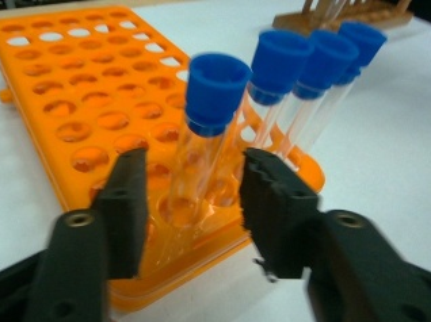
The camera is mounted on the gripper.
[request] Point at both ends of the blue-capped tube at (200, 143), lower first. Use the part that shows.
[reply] (174, 226) and (226, 55)
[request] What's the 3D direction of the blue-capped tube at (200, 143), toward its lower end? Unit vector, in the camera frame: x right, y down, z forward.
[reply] [-0.23, 0.61, 0.76]
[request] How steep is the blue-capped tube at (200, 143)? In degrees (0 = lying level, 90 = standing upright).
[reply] 85 degrees
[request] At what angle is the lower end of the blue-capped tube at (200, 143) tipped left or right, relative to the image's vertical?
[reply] left by 17 degrees
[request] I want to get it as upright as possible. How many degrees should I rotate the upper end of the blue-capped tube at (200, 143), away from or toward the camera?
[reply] turn it away from the camera by 5 degrees
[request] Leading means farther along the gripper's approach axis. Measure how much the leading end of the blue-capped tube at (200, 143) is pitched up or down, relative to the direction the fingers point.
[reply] down by 55 degrees
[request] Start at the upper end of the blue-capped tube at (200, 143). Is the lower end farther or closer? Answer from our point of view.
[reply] farther
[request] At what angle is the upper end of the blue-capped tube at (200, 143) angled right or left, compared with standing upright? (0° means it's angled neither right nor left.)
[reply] right by 2 degrees
